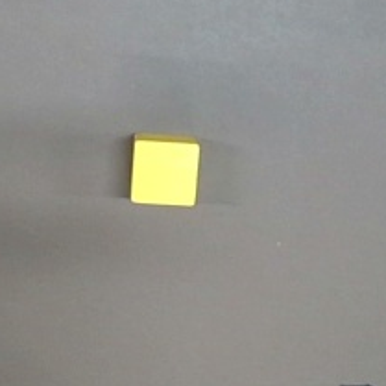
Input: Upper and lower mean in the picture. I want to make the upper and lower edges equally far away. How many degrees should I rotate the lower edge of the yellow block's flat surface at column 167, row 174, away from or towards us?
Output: Turn it 4 degrees towards us.
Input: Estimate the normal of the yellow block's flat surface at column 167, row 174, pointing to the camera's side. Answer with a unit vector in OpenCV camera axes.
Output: x=0.03, y=0.10, z=-0.99
